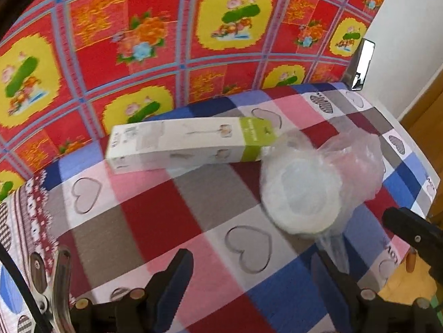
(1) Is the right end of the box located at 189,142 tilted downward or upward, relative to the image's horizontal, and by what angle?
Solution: Upward by 6°.
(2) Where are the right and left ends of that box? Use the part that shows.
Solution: 275,136 and 105,155
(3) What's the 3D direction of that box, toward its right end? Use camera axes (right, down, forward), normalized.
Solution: x=0.98, y=-0.10, z=0.16
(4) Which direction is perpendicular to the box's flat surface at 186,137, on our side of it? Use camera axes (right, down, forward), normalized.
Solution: x=0.10, y=-0.53, z=-0.84
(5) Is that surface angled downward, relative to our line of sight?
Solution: No.
